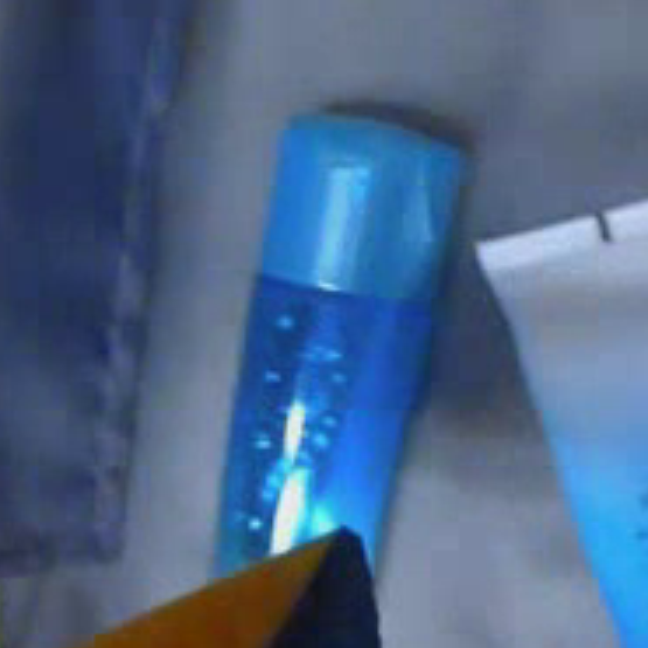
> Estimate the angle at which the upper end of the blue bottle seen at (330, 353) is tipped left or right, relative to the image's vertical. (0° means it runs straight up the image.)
10° right.
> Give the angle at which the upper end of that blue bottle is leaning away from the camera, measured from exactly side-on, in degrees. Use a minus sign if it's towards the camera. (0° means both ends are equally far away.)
-14
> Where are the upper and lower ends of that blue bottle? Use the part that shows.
(376, 121) and (292, 584)
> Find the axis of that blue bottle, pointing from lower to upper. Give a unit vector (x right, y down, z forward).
[0.17, -0.96, -0.21]
